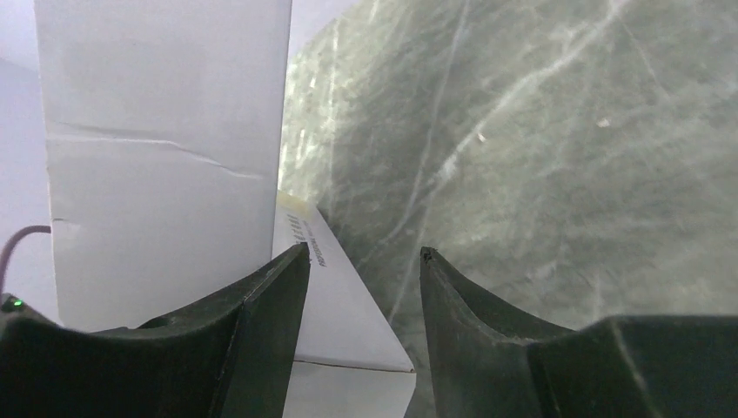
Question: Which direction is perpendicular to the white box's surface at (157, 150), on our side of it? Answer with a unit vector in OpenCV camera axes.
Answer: [0.30, 0.25, -0.92]

